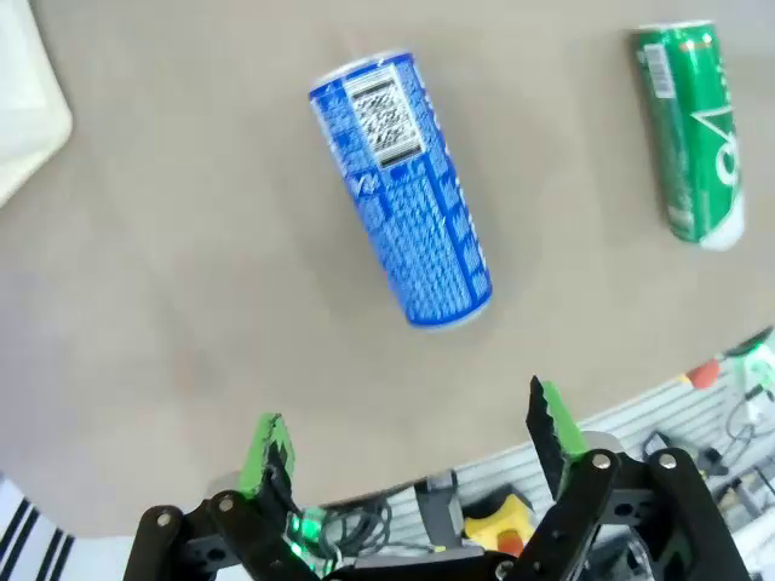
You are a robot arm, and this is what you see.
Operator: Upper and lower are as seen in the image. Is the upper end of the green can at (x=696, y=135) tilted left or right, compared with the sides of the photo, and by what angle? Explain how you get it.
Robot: Ends: upper (x=670, y=22); lower (x=707, y=250)
Result: 9 degrees left
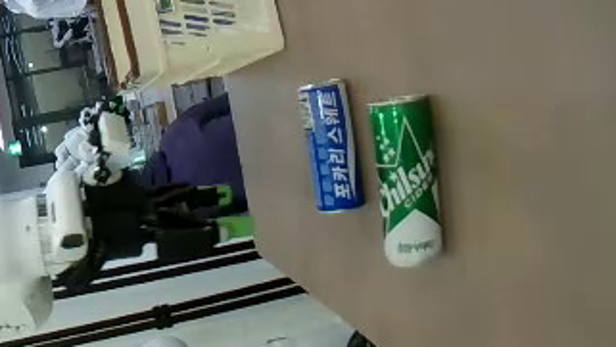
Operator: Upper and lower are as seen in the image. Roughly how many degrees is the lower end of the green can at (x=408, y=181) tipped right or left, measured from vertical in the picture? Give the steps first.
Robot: Ends: lower (x=414, y=265); upper (x=398, y=97)
Result: 5 degrees right
